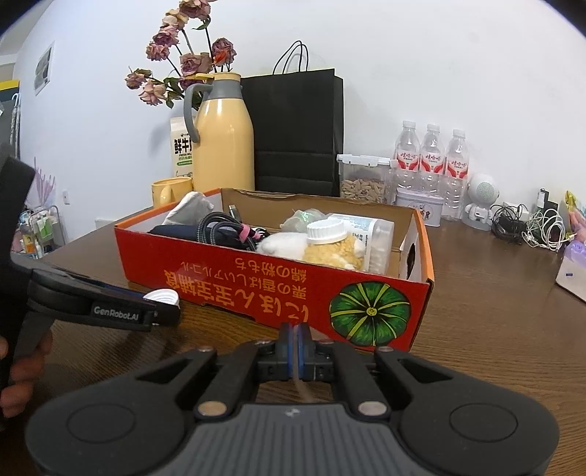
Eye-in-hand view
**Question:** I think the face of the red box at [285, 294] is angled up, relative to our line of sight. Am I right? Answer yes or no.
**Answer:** no

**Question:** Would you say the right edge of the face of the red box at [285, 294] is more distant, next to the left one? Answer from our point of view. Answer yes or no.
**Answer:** no

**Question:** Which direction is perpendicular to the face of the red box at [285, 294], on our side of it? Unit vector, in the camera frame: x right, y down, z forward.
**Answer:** (-0.36, 0.37, -0.86)

